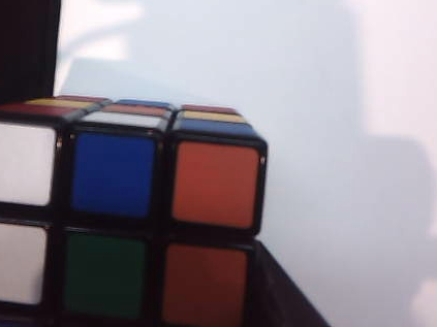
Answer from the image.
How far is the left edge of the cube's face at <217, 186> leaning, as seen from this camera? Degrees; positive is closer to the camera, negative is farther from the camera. 2
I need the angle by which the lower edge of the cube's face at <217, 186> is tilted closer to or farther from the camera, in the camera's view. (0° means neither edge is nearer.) Farther by 14 degrees.
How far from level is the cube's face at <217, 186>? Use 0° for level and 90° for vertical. 2 degrees.
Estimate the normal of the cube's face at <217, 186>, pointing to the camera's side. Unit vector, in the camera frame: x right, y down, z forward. x=0.05, y=0.20, z=-0.98
